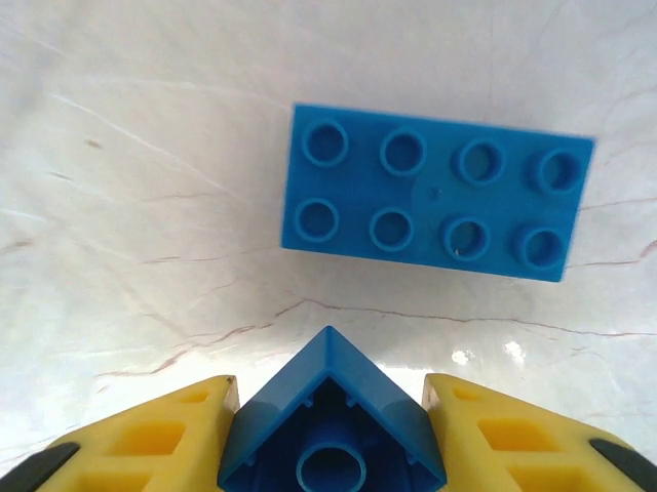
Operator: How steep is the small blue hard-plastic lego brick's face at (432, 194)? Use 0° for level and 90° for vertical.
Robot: 1 degree
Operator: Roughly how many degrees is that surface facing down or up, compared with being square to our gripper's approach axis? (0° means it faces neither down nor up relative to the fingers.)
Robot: 14 degrees up
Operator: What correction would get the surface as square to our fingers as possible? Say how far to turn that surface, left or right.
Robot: turn it 4 degrees right
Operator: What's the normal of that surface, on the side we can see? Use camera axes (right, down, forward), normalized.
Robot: [-0.06, 0.21, -0.98]
